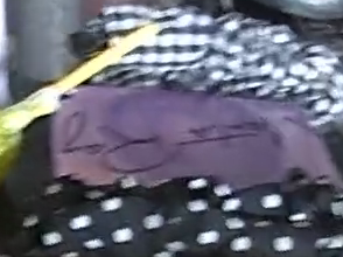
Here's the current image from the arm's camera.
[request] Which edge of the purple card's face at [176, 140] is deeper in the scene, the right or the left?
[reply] The right edge
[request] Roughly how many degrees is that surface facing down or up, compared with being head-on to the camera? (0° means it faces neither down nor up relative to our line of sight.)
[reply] Up by 54 degrees
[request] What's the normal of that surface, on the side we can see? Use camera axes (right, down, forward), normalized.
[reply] (0.15, -0.81, -0.57)
